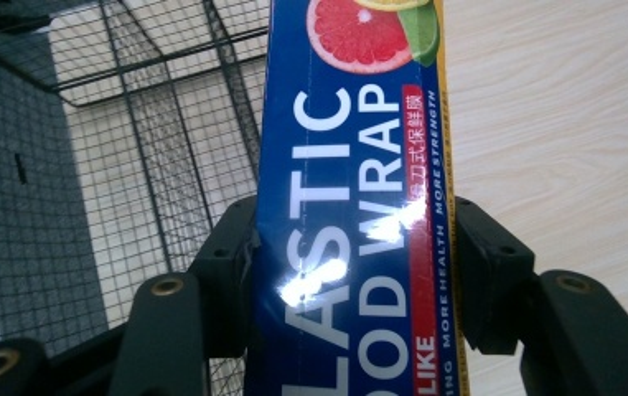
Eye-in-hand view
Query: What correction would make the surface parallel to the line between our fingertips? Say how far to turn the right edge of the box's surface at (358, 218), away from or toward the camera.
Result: Turn it 6 degrees away from the camera.
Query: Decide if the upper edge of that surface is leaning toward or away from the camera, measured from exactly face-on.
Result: Away.
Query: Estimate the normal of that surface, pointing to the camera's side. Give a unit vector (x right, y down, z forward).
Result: [-0.11, -0.24, -0.96]
